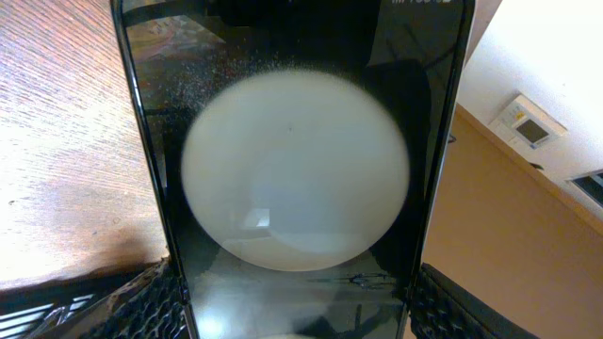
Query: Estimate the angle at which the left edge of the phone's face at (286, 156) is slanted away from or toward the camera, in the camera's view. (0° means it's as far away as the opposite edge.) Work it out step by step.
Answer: Normal (right, down, forward): x=0.05, y=0.39, z=-0.92
Result: Toward by 1°
